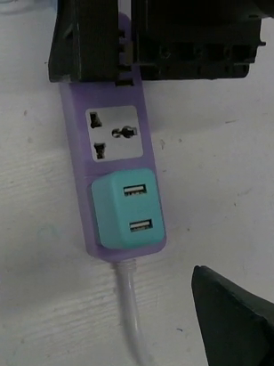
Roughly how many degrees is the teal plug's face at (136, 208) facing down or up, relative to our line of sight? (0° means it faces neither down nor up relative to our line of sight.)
5° up
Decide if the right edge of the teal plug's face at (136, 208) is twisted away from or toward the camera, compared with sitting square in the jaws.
away from the camera
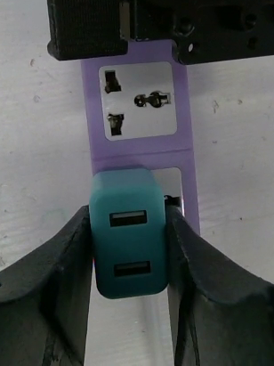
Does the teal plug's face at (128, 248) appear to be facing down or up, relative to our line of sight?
down
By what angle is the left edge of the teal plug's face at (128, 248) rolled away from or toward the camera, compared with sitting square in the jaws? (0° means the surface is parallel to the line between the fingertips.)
5° toward the camera
